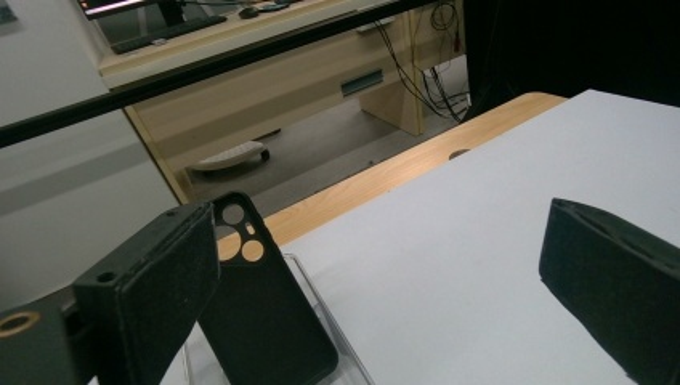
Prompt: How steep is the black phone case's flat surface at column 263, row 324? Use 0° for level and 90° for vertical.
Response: 45 degrees

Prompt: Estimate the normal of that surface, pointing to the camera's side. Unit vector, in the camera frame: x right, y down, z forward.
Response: [0.15, -0.26, -0.95]

